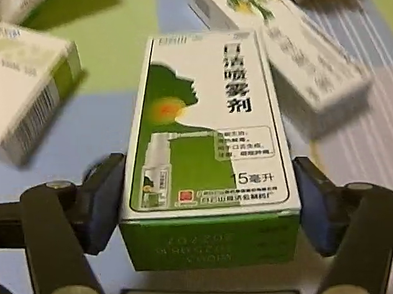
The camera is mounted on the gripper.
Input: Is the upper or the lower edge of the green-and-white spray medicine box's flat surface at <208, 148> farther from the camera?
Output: upper
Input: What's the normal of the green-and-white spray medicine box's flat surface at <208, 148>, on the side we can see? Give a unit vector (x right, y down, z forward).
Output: (-0.11, -0.68, -0.72)
